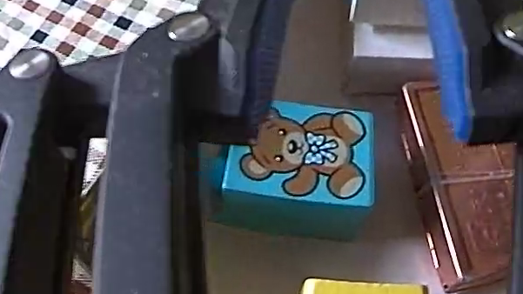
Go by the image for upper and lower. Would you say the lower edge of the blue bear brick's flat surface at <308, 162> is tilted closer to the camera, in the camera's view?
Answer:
yes
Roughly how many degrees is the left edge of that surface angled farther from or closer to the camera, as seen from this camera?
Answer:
closer by 5°
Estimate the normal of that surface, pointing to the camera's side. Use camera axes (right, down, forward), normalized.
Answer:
x=0.03, y=-0.46, z=-0.89
